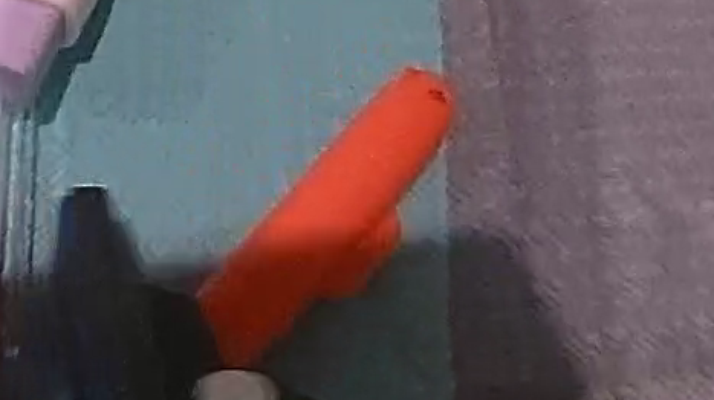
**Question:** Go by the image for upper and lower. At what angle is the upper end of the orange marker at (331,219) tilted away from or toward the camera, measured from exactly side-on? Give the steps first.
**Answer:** Ends: upper (440,78); lower (212,354)
Axis, lower to upper (right, down, forward): [0.60, -0.74, 0.32]
Result: 17° away

